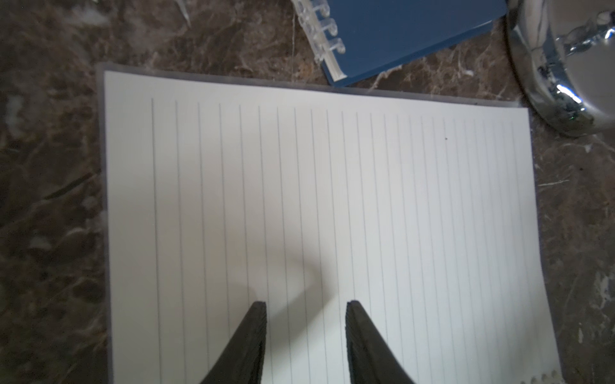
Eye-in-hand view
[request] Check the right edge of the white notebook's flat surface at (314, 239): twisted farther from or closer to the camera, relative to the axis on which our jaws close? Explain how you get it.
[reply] Normal (right, down, forward): [0.29, -0.06, -0.96]
Line between the fingertips: [1.00, 0.00, 0.01]
Result: Farther from the camera.
